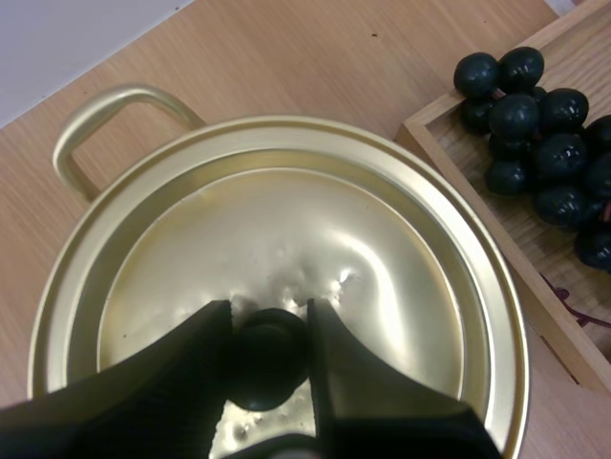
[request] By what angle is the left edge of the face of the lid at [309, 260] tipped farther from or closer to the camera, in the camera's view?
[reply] 5° farther.
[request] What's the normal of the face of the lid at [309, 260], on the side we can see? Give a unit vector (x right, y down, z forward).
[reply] x=-0.09, y=-0.10, z=-0.99
